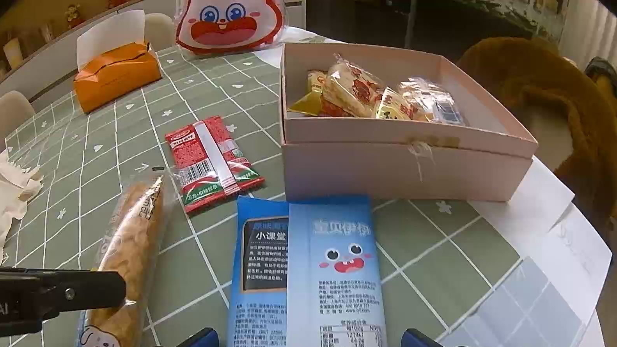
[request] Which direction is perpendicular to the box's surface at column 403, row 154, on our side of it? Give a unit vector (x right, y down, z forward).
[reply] x=0.04, y=0.59, z=-0.81
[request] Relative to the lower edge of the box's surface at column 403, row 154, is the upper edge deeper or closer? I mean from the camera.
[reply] Closer.
